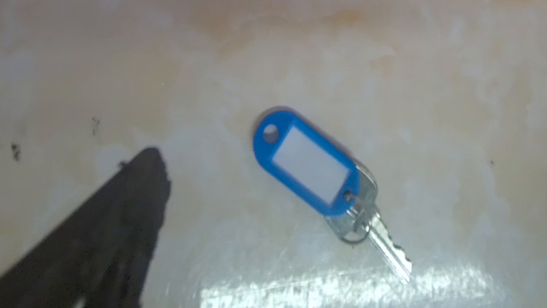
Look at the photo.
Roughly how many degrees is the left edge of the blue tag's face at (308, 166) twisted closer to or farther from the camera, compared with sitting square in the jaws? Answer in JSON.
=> {"direction": "closer", "degrees": 12}
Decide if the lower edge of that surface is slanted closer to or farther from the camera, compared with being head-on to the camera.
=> Farther.
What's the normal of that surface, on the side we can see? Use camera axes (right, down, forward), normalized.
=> x=0.04, y=0.21, z=-0.98
